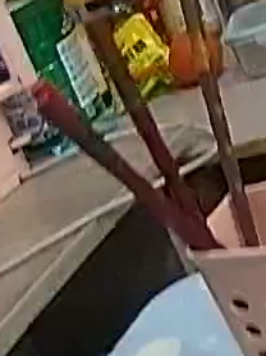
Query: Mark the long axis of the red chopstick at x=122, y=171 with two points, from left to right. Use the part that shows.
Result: x=32, y=88 and x=213, y=253
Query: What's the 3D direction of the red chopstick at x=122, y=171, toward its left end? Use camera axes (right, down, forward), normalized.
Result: (-0.68, -0.61, -0.41)
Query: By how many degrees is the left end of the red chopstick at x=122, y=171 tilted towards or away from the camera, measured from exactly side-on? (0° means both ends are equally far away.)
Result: 24° towards
